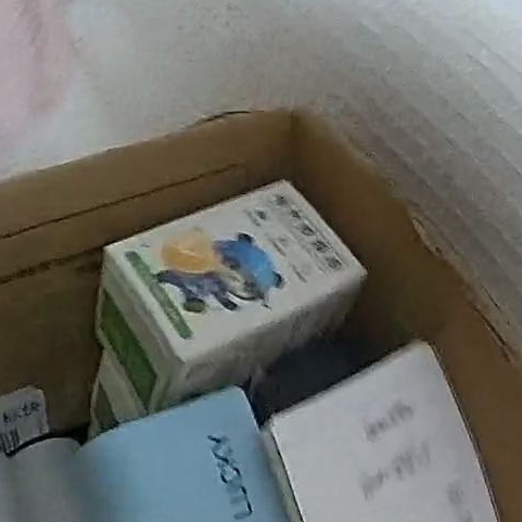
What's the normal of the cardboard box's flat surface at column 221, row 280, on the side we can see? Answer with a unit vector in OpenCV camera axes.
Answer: x=0.26, y=-0.66, z=-0.71
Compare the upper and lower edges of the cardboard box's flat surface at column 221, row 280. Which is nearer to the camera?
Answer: Lower
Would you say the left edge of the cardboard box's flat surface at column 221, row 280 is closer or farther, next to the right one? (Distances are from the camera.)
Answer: Closer
